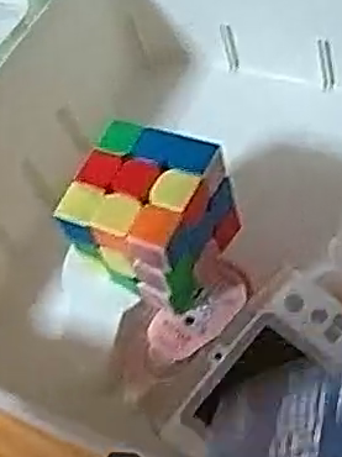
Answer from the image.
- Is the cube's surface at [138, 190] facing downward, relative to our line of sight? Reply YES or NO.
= NO
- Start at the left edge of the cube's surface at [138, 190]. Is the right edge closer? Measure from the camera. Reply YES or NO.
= YES
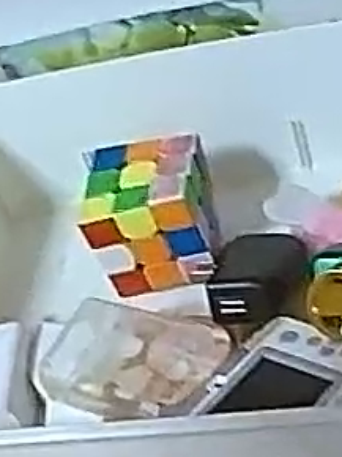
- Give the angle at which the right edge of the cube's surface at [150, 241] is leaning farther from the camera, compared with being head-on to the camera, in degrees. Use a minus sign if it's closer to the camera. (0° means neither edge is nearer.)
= -6
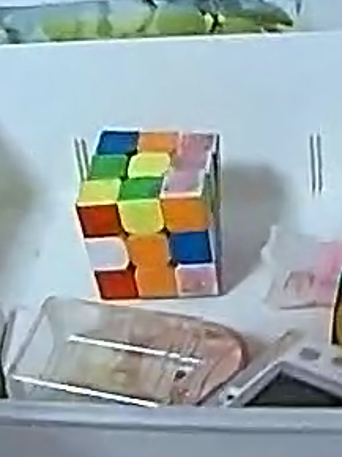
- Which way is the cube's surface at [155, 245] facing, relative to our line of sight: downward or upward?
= downward
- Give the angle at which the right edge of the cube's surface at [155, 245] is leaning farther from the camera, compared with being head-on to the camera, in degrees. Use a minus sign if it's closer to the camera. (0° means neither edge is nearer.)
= -8
